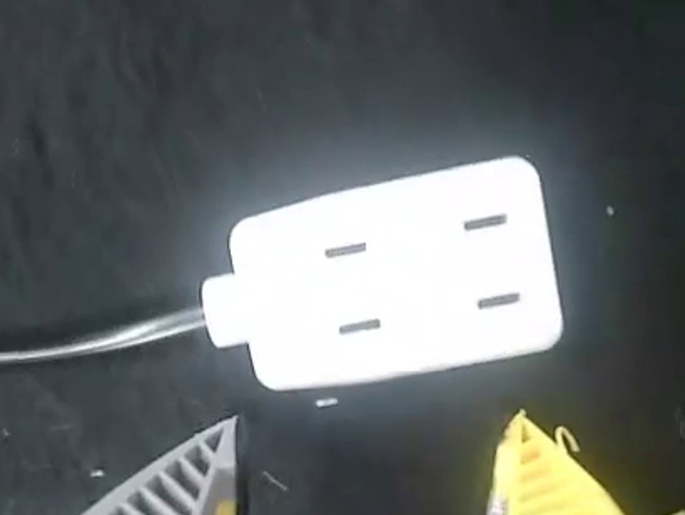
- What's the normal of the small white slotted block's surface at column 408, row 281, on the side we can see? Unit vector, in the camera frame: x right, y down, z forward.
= [-0.09, -0.09, -0.99]
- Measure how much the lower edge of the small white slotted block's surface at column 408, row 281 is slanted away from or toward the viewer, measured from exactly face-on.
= 3° toward the viewer
